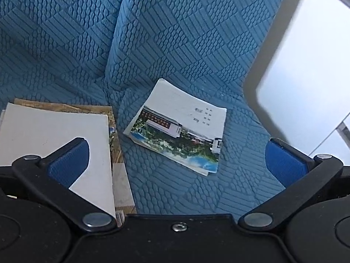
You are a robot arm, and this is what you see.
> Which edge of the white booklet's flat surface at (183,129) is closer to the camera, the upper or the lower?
Lower
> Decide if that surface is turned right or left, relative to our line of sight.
Right
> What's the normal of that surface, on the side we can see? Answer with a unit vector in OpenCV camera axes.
(0.33, -0.63, -0.71)
